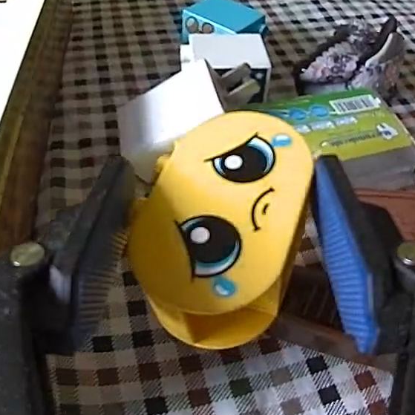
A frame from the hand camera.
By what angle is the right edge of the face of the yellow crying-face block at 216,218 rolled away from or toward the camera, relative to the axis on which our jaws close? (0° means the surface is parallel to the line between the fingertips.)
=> Toward by 4 degrees.
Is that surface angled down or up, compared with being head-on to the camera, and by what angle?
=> Up by 32 degrees.
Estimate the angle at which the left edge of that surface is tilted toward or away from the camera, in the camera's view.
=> Away by 4 degrees.
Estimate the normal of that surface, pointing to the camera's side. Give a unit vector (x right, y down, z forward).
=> x=-0.08, y=-0.55, z=-0.83
